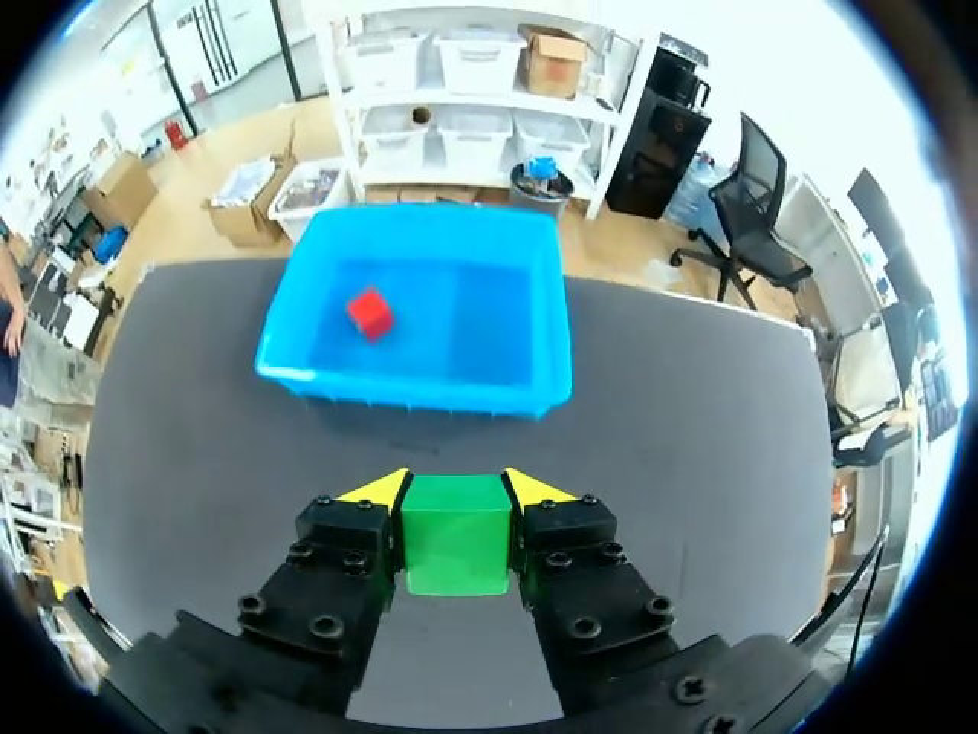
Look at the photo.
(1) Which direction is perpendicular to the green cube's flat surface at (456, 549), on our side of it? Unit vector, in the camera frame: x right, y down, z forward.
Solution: [0.09, -0.06, -0.99]
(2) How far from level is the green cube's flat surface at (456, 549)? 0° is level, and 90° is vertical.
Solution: 18 deg
